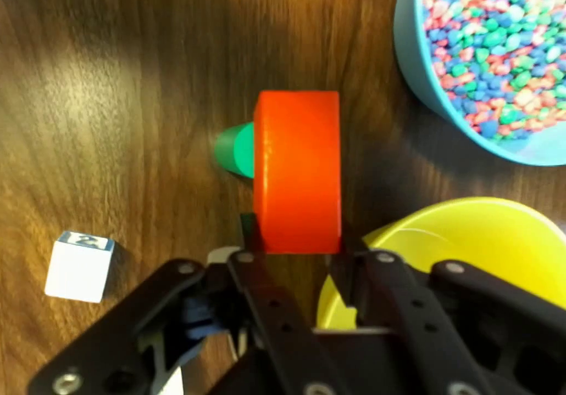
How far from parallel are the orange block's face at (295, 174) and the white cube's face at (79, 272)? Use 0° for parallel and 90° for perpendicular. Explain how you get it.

Normal (right, down, forward): [0.10, -0.03, -0.99]
Other normal: [0.33, 0.13, -0.94]
Result: 16 degrees.

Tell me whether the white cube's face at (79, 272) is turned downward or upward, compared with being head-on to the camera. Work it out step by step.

Normal (right, down, forward): [0.33, 0.13, -0.94]
Result: Downward.

